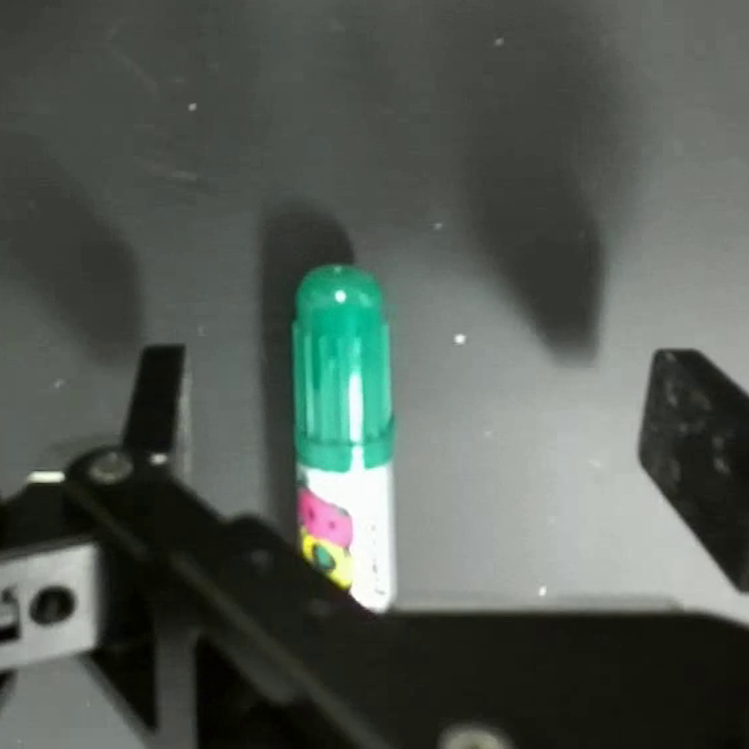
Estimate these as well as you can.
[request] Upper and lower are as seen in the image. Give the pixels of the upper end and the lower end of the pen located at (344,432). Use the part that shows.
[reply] (341,263) and (348,611)
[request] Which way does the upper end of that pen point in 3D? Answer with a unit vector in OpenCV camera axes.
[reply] x=-0.01, y=-0.94, z=-0.34
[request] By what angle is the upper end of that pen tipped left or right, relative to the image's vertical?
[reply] left by 1 degree
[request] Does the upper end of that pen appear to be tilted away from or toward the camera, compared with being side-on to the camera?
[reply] toward
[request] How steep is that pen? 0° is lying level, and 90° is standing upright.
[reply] 4 degrees
